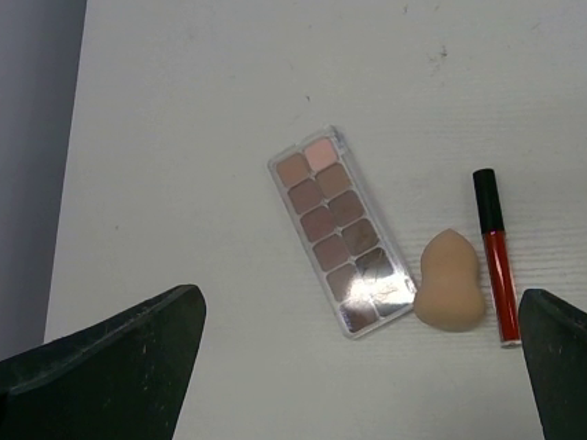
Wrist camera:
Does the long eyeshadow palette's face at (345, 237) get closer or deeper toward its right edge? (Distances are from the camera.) closer
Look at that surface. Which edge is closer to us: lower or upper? the lower edge
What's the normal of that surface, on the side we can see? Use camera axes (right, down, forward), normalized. [-0.39, -0.23, -0.89]
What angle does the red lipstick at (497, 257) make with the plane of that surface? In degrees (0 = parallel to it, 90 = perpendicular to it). 2°
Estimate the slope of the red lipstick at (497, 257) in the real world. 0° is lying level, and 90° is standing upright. 2°
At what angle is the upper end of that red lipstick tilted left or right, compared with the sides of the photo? left by 9°
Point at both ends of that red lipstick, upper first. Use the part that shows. (482, 169) and (511, 346)
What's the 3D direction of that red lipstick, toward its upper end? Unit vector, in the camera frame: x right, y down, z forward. [-0.08, -0.97, 0.24]
